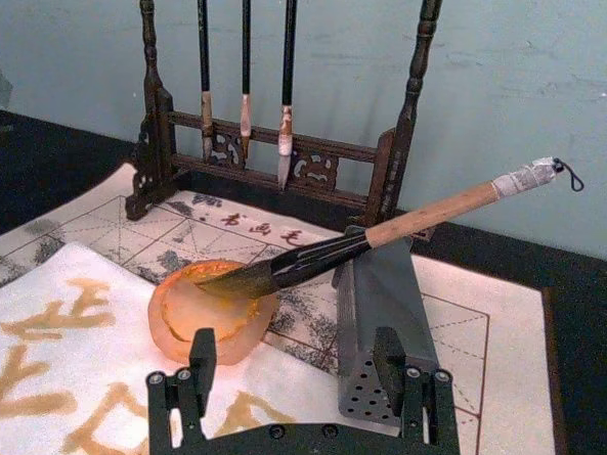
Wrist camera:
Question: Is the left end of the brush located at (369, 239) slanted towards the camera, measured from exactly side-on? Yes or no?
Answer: No

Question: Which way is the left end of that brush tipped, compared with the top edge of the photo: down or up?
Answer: Down

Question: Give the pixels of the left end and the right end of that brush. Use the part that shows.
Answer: (203, 301) and (563, 164)

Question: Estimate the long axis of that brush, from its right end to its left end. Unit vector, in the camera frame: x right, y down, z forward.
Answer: [-0.87, 0.37, 0.32]

